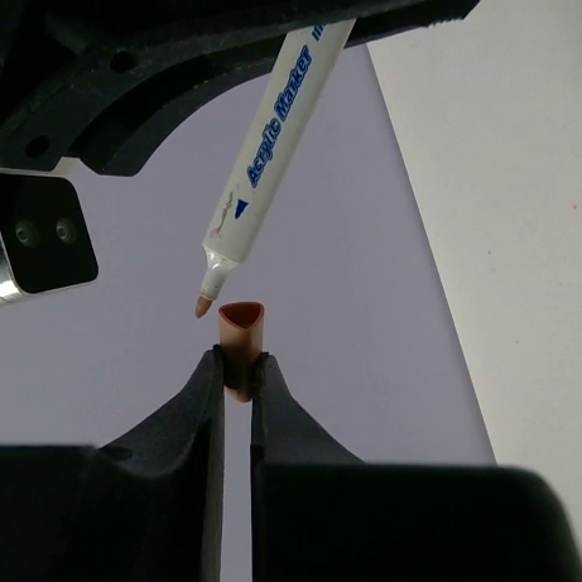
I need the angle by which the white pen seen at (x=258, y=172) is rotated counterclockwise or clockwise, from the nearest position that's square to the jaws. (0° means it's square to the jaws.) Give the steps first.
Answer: Ends: upper (x=325, y=6); lower (x=200, y=317)
Axis, lower to upper (right, down, forward): (0.40, -0.87, -0.30)
Fingers: (-0.02, -0.75, 0.66)
Result: 25° clockwise
